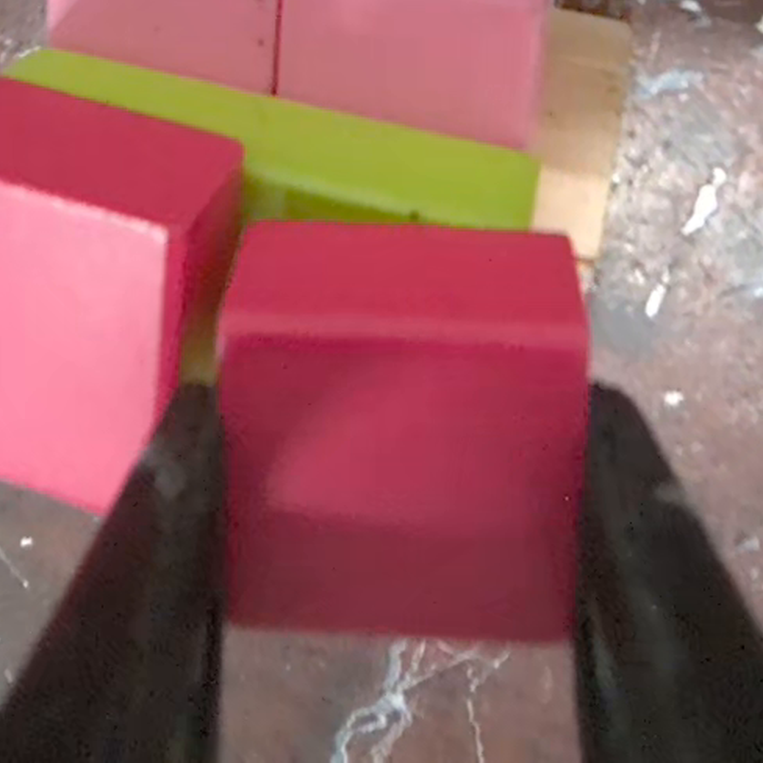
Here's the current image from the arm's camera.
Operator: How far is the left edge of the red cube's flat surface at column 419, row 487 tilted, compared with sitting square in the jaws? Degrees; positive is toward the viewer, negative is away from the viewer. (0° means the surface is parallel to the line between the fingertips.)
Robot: -2
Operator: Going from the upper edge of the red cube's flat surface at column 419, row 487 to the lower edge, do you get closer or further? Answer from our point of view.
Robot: further
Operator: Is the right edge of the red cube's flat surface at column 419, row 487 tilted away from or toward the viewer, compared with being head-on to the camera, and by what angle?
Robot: 0 deg
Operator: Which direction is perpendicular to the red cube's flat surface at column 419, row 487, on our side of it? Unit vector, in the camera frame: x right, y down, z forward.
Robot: x=-0.03, y=0.57, z=-0.82
